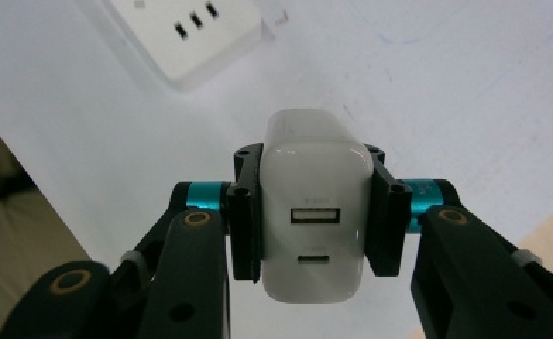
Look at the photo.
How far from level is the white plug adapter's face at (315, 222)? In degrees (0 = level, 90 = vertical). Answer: 19 deg
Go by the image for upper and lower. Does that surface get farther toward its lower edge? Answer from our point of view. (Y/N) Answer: Y
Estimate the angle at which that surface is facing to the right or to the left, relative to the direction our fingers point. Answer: 0 deg
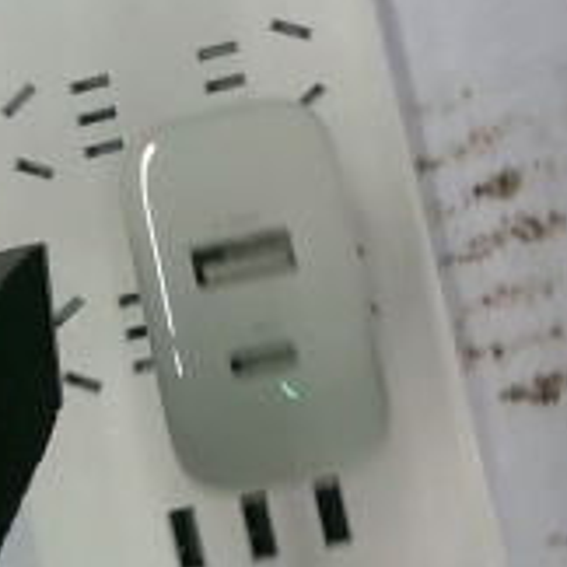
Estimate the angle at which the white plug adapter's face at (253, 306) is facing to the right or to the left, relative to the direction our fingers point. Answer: To the left by 6 deg
